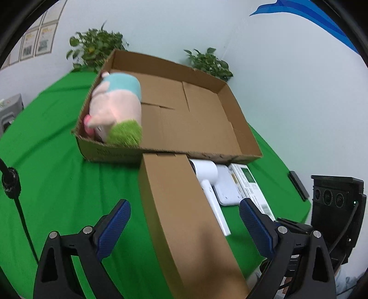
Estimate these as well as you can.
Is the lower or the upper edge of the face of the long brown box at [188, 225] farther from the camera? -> The upper edge
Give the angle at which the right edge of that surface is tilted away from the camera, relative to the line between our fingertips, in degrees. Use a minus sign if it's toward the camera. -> 20
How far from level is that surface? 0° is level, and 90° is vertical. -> 2 degrees
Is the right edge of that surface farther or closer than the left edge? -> Farther
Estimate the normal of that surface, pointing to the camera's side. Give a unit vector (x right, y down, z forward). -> (0.35, -0.70, -0.62)
